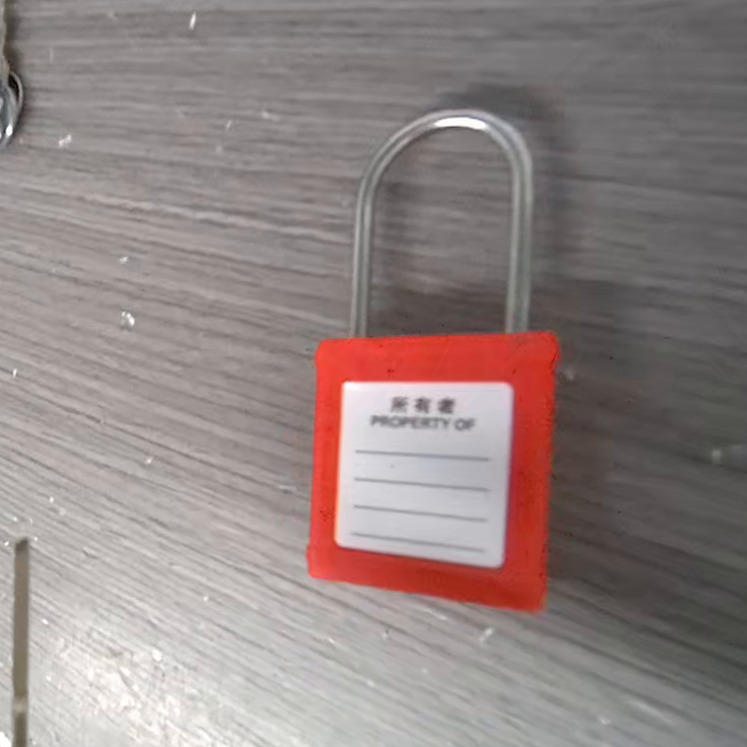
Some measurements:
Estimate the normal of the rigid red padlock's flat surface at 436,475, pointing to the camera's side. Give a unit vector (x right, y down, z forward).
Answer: (-0.20, -0.06, -0.98)
